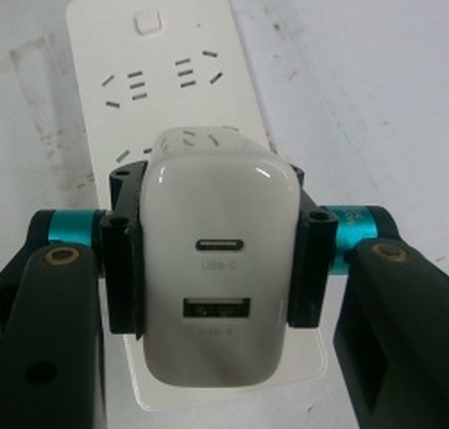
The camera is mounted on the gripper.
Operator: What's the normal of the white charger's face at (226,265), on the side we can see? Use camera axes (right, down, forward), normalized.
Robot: (0.10, 0.27, -0.96)
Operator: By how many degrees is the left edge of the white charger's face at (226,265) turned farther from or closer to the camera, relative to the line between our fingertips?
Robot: Farther by 2 degrees.
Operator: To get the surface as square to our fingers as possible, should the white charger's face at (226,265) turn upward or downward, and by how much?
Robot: Turn it down by 2 degrees.
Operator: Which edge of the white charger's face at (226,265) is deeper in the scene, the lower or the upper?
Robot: Lower.
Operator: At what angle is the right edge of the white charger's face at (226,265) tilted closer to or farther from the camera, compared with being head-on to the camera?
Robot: Farther by 6 degrees.
